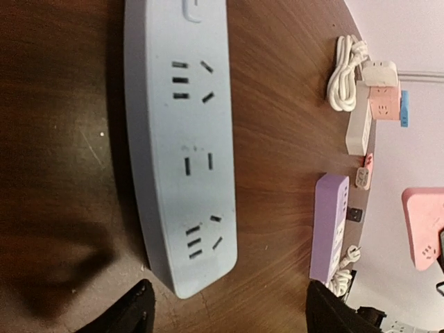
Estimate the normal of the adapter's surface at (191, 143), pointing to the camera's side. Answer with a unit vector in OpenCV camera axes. x=0.71, y=0.11, z=-0.70
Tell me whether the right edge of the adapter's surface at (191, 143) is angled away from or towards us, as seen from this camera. away
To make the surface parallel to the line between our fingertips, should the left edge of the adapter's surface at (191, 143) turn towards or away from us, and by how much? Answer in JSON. {"turn": "away", "degrees": 47}
